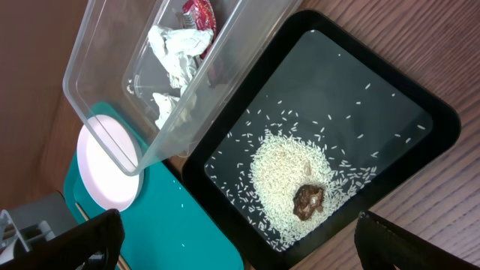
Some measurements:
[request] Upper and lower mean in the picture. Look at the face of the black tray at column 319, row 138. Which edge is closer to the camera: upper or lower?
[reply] upper
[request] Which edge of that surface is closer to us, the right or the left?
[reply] right
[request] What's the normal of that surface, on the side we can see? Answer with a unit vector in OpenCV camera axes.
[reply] (-0.47, 0.13, -0.87)
